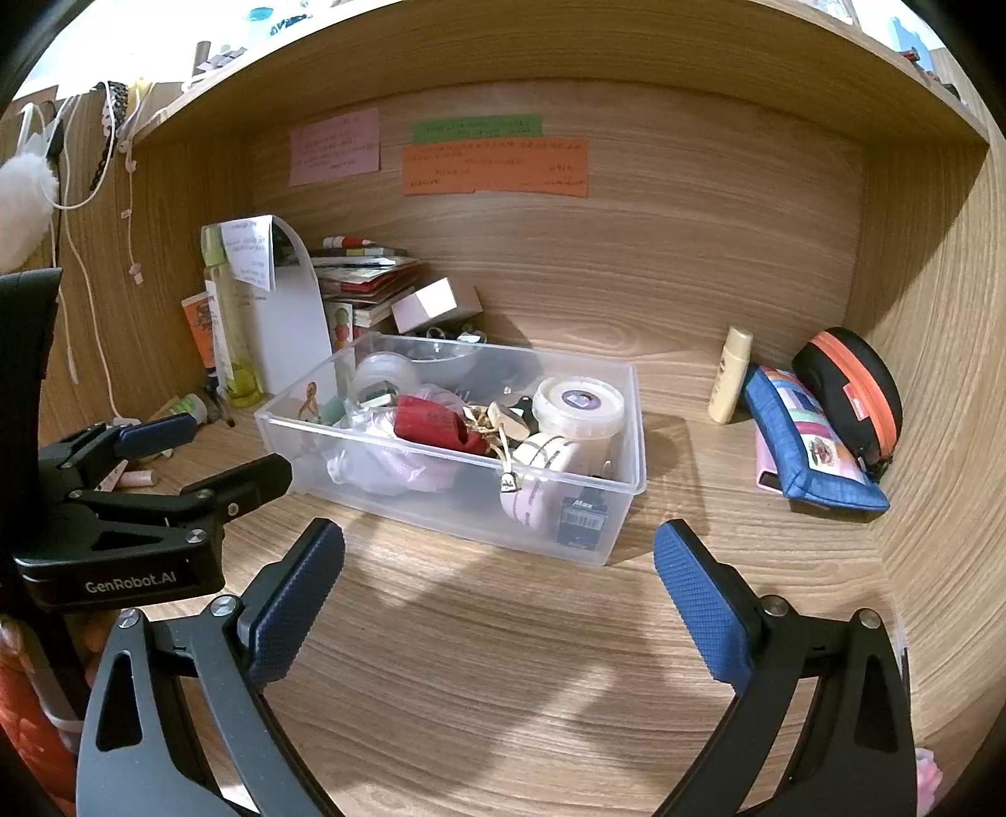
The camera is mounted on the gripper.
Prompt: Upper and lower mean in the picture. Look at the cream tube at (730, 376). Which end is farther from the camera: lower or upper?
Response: lower

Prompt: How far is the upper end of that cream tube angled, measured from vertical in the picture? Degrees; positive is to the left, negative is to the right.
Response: -16

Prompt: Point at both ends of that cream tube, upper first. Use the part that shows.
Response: (741, 329) and (716, 422)

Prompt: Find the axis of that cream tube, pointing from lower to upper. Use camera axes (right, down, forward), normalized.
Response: (0.00, -0.85, -0.53)

